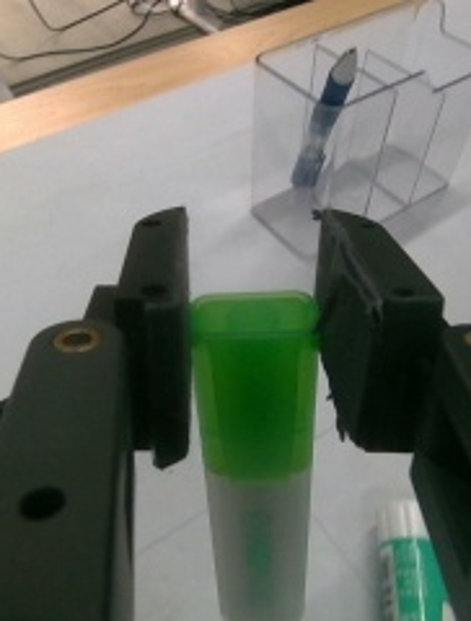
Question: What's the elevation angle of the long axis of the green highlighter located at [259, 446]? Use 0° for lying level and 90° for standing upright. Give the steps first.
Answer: Ends: upper [252, 294]; lower [266, 619]
Axis, lower to upper (right, down, forward): [-0.05, -0.88, -0.47]
Up: [0.02, -0.63, -0.78]
Result: 67°

